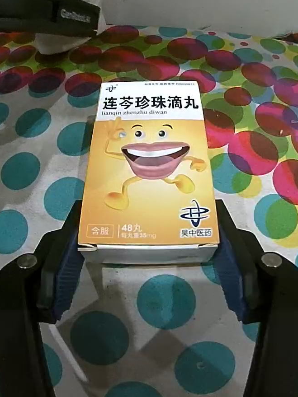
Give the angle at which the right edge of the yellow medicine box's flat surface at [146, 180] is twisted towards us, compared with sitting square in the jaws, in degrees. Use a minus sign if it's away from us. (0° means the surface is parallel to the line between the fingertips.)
0
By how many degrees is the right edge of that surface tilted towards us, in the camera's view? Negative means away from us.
0
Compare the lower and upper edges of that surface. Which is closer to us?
The lower edge
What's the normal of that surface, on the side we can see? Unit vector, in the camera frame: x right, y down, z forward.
x=0.01, y=-0.38, z=-0.92
